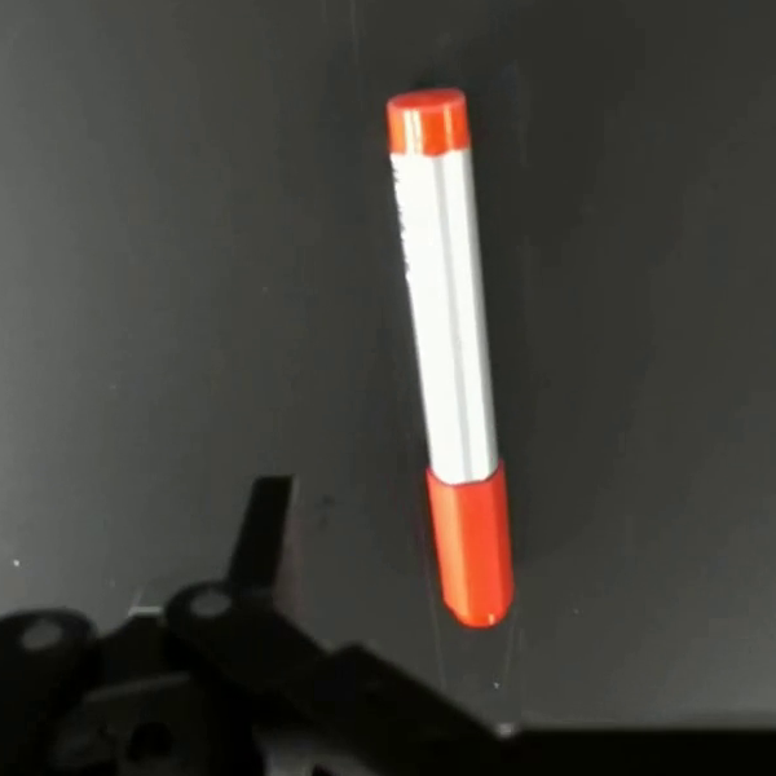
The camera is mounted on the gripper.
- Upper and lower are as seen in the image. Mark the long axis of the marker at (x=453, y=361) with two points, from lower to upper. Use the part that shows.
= (x=483, y=627) and (x=422, y=90)
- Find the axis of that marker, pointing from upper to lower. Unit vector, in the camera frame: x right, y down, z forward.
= x=0.13, y=0.87, z=0.47
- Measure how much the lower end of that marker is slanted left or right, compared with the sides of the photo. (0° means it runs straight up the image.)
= 6° right
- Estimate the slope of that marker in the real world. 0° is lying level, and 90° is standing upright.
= 2°
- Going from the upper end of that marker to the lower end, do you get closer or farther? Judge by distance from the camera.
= farther
